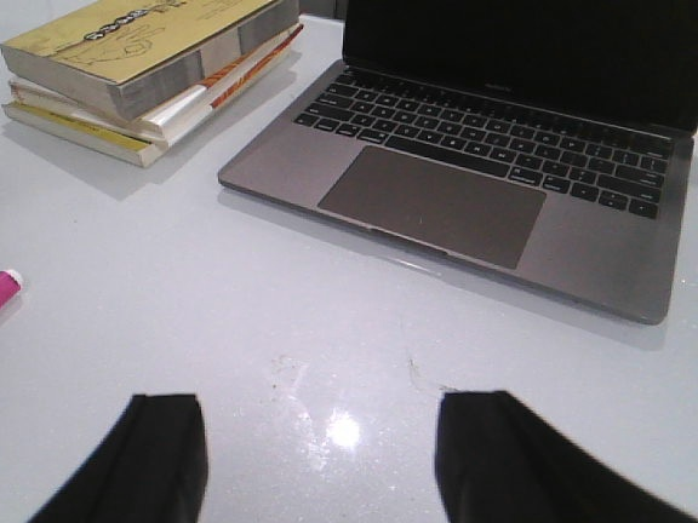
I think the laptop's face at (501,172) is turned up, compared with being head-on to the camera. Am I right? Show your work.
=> Normal (right, down, forward): x=0.03, y=-0.71, z=-0.70
Result: yes
